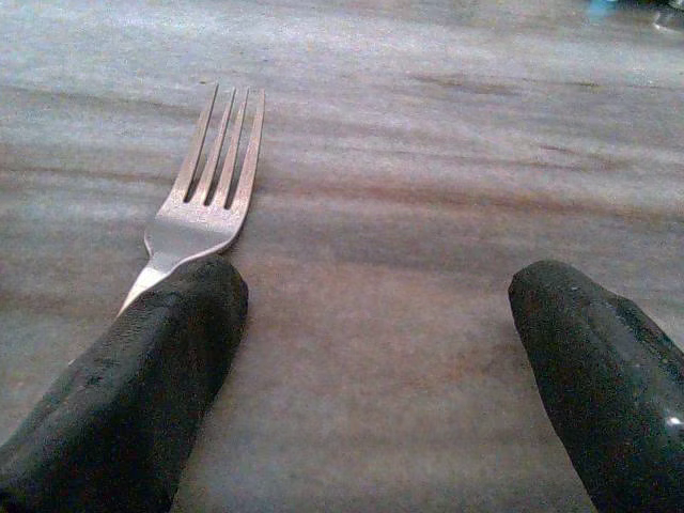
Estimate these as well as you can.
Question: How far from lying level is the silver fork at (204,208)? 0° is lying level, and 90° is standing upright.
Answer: 0 degrees

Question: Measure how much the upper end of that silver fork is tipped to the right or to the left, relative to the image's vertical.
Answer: to the right by 40 degrees

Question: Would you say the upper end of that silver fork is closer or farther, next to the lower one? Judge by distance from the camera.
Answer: farther

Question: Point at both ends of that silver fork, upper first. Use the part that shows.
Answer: (285,111) and (118,312)

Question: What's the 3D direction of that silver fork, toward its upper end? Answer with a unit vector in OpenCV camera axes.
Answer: (0.34, -0.71, 0.61)

